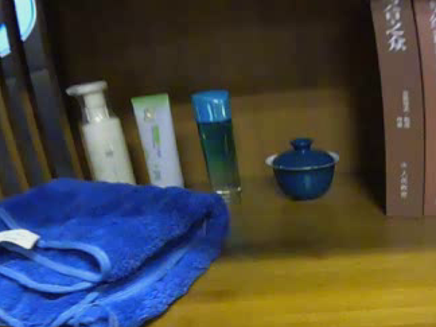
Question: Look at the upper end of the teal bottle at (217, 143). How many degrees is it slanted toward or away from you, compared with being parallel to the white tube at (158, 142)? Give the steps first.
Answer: Ends: upper (207, 91); lower (227, 195)
Axis, lower to upper (right, down, forward): x=-0.15, y=-0.92, z=-0.35
Other ends: upper (149, 95); lower (168, 190)
Other axis, lower to upper: x=-0.15, y=-0.98, z=-0.11
Result: Toward by 14°

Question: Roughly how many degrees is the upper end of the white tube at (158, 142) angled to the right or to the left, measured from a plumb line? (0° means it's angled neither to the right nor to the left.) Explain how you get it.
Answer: Ends: upper (149, 95); lower (168, 190)
Axis, lower to upper (right, down, forward): x=-0.15, y=-0.98, z=-0.11
Up: x=-0.17, y=-0.94, z=-0.29
Result: Right by 3°

